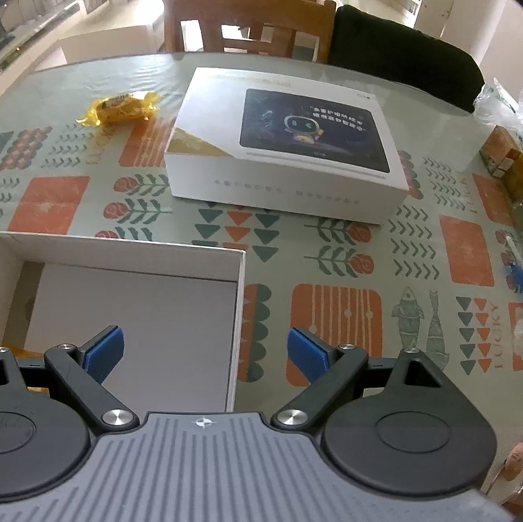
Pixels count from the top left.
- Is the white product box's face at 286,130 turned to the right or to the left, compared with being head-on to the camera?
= right
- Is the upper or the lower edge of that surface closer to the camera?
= lower
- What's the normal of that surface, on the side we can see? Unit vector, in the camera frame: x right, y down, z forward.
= x=0.13, y=-0.41, z=-0.90
